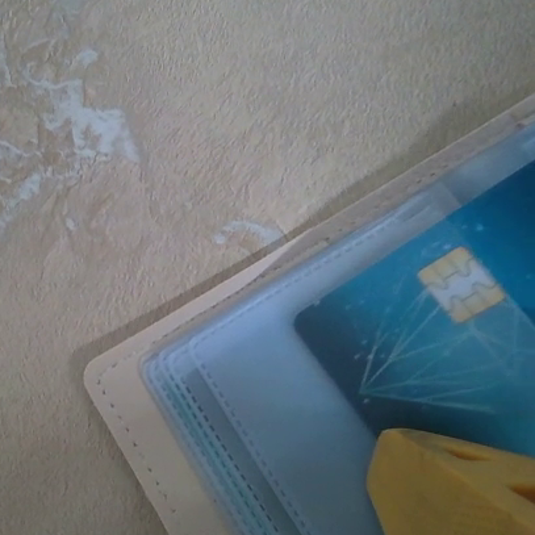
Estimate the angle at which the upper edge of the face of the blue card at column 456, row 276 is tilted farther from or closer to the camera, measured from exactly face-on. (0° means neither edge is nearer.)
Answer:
farther by 13°
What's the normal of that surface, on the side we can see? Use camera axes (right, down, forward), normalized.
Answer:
x=-0.07, y=-0.23, z=-0.97
